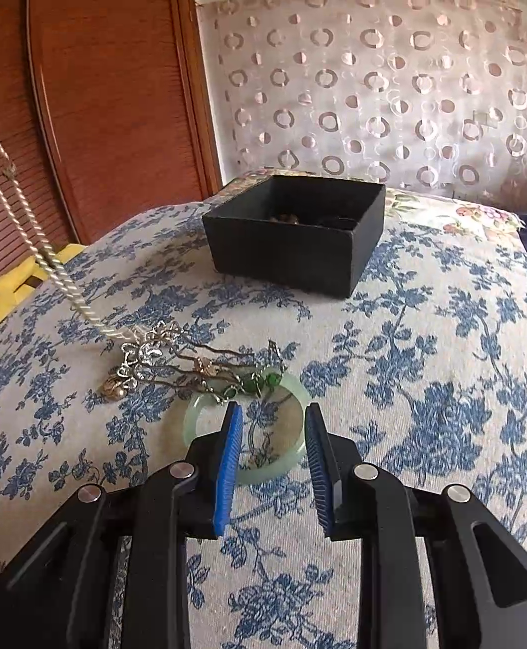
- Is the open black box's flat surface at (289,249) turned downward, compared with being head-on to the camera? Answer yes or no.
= yes
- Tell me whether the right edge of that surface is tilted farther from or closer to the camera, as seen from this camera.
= closer
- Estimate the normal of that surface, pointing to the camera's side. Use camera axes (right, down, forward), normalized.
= x=-0.48, y=0.63, z=-0.61
